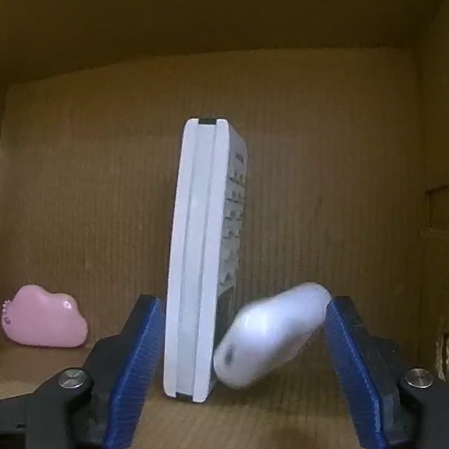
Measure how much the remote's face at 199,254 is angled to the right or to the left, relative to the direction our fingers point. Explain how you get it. Normal (right, down, forward): [-0.24, 0.00, -0.97]
Fingers: [0.05, -0.30, 0.95]
Result: 11 degrees left.
